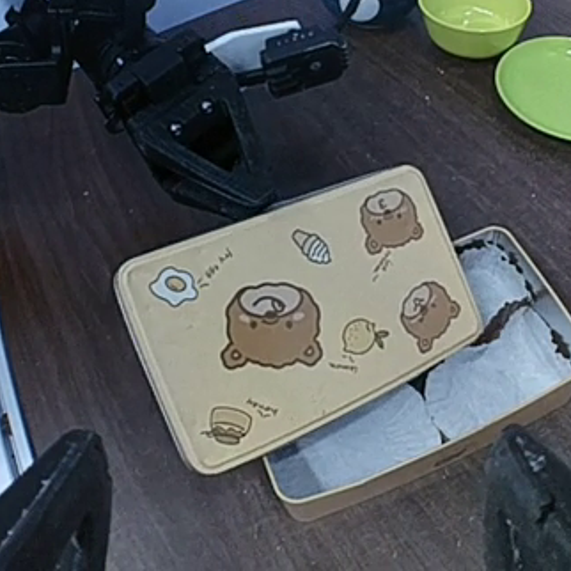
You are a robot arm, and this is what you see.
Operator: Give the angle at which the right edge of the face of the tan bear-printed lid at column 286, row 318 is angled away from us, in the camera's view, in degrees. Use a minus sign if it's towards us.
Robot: 16
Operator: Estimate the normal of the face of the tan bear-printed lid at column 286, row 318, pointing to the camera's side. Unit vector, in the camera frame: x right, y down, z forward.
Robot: [0.27, -0.03, -0.96]
